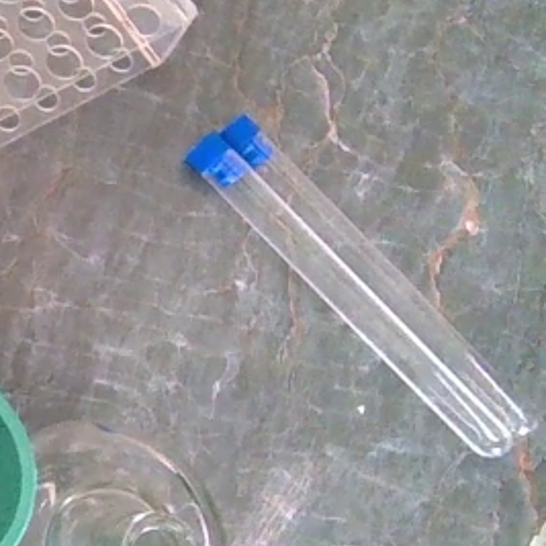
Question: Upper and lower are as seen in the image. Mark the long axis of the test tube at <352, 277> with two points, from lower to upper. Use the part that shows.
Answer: <517, 445> and <210, 133>

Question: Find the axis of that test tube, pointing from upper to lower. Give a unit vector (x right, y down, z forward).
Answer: x=0.65, y=0.76, z=0.05

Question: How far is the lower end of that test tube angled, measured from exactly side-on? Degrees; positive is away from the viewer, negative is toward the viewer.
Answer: 6

